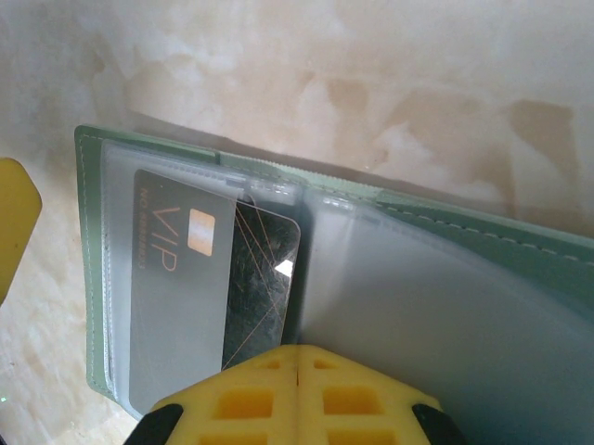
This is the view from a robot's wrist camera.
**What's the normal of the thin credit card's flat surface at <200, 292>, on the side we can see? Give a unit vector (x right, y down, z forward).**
(-0.51, 0.16, -0.85)

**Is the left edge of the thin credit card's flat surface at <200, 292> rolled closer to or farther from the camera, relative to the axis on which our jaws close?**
farther from the camera

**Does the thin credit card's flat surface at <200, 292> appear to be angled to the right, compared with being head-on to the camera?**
no

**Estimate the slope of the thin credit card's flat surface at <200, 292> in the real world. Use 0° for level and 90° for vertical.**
2°

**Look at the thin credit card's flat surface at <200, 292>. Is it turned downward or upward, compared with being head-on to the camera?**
downward

